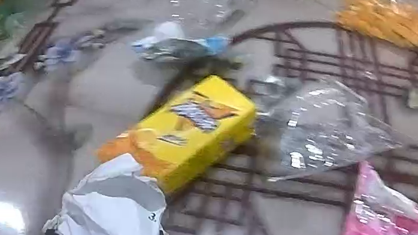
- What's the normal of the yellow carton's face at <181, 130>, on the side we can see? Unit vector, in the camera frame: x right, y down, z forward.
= [-0.05, -0.62, -0.78]
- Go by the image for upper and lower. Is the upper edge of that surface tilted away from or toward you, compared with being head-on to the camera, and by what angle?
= 36° away
